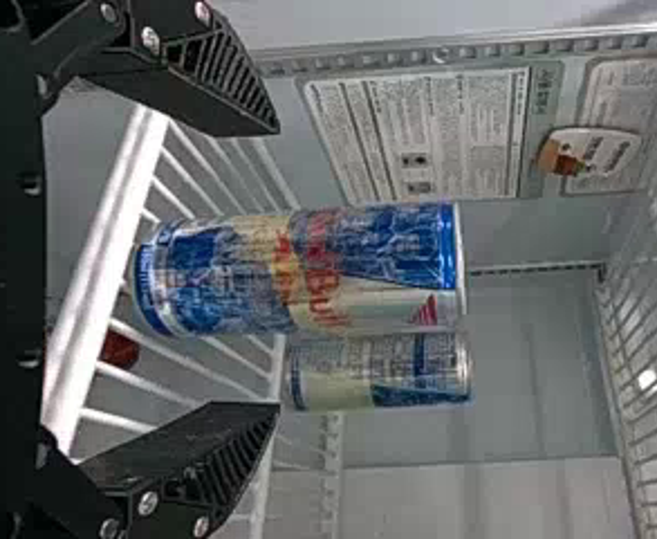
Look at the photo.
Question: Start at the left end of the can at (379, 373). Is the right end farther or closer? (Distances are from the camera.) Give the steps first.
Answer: Ends: right (470, 366); left (283, 380)
Axis, left to right (right, down, forward): (0.96, -0.08, -0.28)
Result: closer

